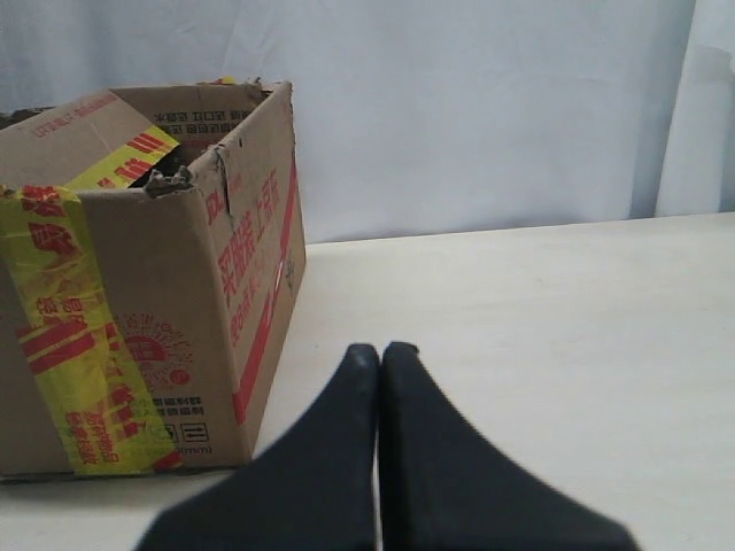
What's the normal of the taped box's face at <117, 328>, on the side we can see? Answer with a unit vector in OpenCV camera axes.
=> x=0.05, y=0.51, z=-0.86
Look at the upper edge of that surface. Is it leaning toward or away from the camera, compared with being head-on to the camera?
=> toward
